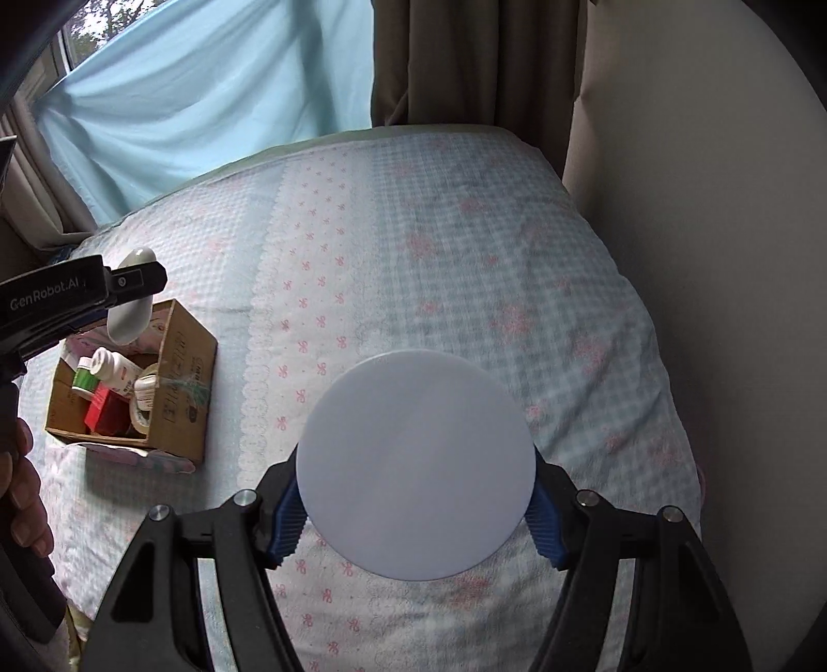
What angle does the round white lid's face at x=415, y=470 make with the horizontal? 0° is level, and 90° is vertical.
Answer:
9 degrees
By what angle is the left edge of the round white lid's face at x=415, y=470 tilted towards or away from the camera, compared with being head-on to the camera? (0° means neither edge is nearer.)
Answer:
away by 1 degree
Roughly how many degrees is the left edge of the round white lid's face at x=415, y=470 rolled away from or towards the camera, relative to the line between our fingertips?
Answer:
away by 2 degrees
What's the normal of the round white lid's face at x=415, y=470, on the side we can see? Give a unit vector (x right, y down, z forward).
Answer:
x=-0.03, y=-0.35, z=-0.94
